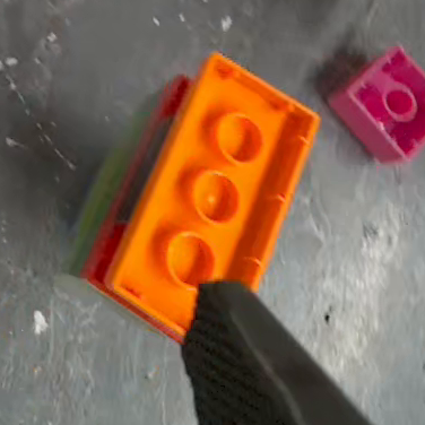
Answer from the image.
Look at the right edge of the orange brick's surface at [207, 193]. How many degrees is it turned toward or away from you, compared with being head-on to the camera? away by 19°
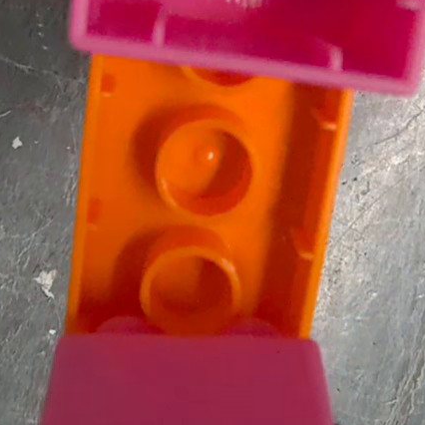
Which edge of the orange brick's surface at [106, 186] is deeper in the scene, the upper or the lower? lower
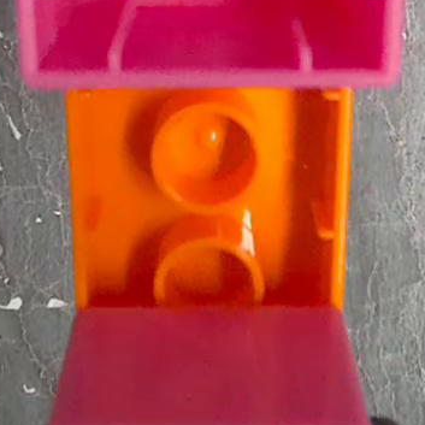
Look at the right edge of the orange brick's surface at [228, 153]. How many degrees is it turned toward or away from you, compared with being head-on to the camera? toward by 1°
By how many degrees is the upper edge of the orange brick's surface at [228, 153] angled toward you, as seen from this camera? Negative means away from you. 26
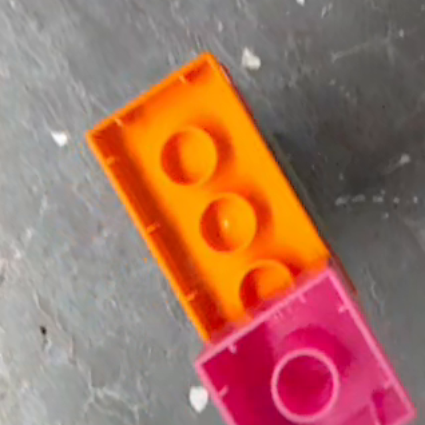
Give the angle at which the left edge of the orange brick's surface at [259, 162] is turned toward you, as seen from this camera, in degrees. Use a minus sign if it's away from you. -5
